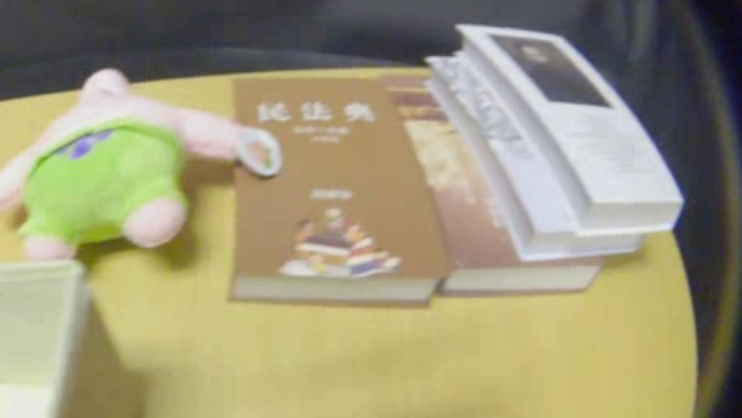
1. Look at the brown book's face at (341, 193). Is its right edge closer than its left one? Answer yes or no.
no
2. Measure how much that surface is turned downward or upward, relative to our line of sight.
45° up
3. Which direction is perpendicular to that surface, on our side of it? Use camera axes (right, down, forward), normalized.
x=0.15, y=-0.69, z=-0.71
